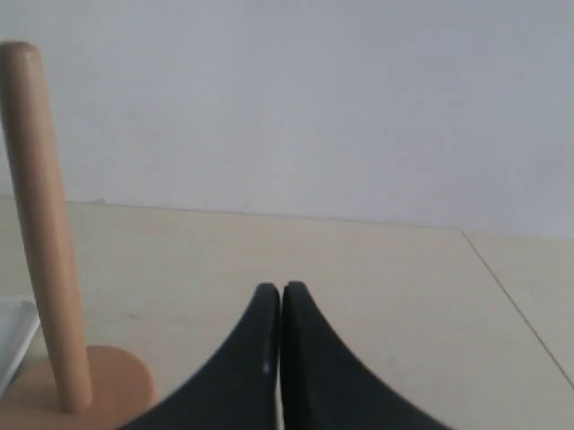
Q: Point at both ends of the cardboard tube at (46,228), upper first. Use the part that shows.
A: (16,42) and (76,413)
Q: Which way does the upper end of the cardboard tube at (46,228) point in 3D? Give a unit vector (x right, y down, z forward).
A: x=0.13, y=-0.85, z=-0.52
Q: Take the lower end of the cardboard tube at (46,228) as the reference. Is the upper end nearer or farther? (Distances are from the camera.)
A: nearer
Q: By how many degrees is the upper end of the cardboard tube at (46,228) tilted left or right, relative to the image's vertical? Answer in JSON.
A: {"direction": "left", "degrees": 9}
